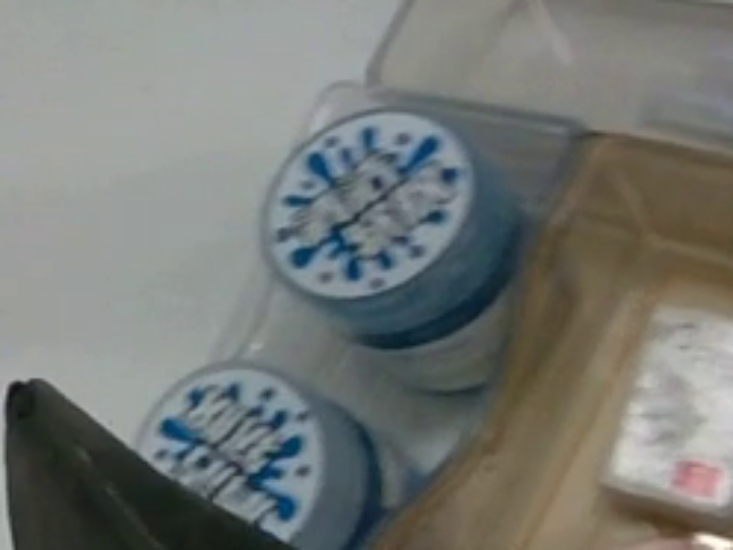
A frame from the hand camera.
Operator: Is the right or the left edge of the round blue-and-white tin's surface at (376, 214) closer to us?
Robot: right
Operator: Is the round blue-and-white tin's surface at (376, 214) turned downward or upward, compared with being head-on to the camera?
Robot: up
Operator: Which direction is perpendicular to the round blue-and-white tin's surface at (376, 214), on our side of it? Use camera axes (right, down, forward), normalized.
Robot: x=-0.40, y=-0.40, z=-0.83
